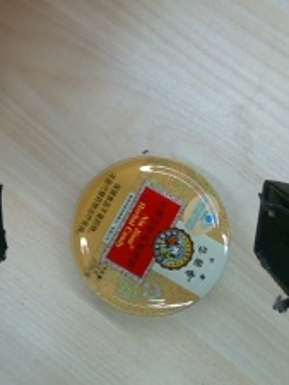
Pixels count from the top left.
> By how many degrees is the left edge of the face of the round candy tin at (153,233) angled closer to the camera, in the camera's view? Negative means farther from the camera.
7
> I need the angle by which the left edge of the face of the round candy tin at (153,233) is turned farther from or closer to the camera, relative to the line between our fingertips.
2 degrees farther
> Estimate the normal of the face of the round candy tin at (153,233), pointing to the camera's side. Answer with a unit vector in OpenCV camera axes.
(0.09, -0.04, -0.99)
